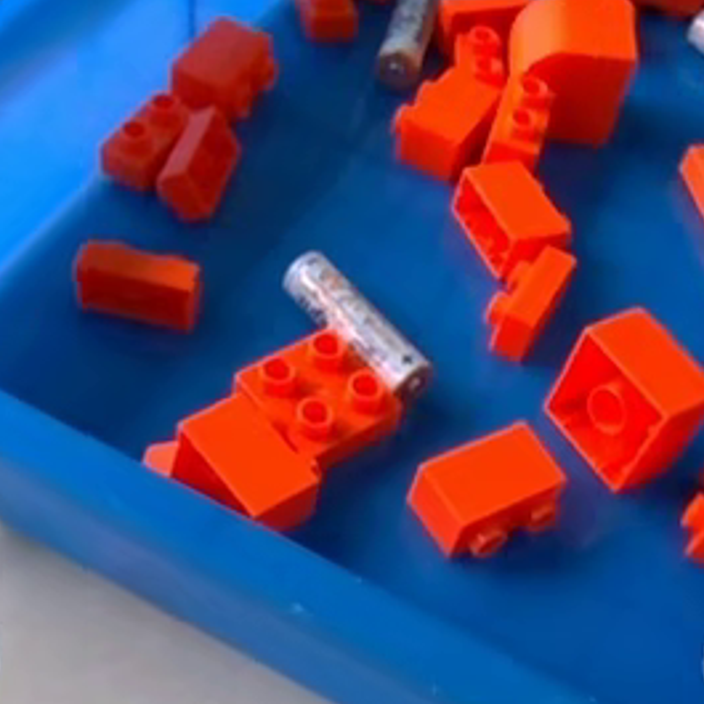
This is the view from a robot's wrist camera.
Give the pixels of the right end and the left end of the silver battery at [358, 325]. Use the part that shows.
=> [423, 386] and [292, 263]
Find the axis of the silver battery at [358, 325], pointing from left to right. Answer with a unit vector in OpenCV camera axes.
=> x=0.65, y=0.62, z=-0.44
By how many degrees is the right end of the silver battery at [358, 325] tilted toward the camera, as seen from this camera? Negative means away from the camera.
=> 27
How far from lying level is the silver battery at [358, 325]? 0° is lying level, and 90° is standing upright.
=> 2°
